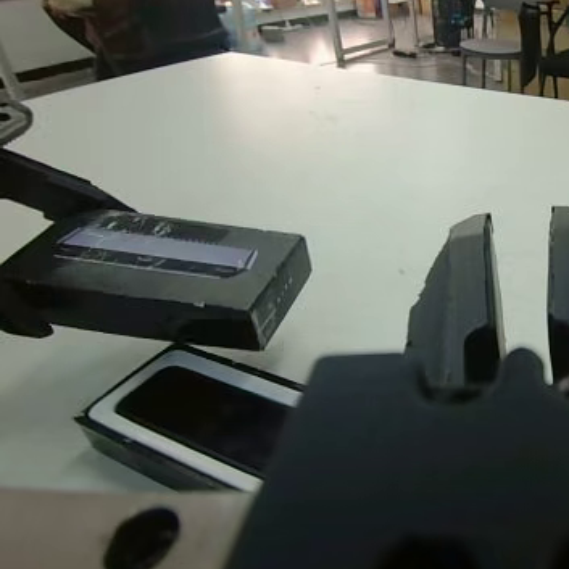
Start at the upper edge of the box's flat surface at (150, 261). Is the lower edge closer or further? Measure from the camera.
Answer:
Closer.
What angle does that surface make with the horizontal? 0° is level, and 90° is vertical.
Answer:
10°.
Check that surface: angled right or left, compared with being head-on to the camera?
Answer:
Left.
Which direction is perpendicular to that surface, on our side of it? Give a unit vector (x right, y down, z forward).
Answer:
(-0.18, -0.71, -0.68)
